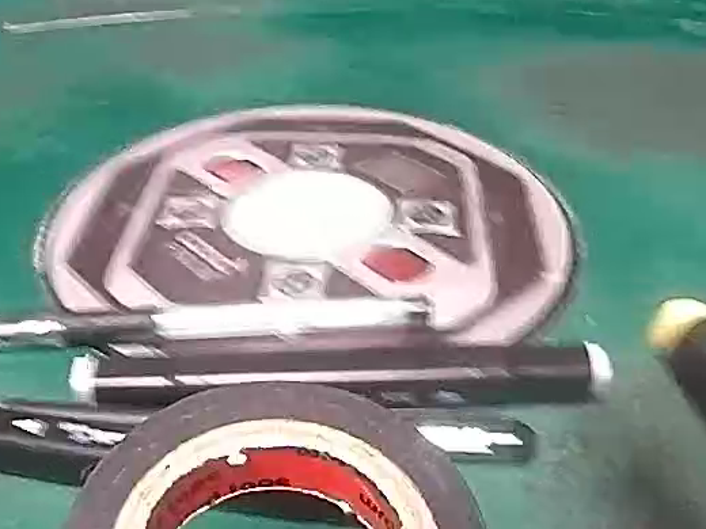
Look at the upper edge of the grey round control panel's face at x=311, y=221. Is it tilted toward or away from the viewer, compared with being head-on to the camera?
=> away
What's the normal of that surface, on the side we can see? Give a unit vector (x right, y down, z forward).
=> [0.02, -0.82, -0.57]
